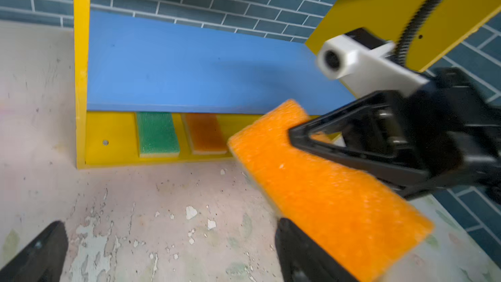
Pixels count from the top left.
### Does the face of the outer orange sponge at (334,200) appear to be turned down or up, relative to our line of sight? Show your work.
Normal (right, down, forward): [0.05, -0.41, -0.91]
Result: Up

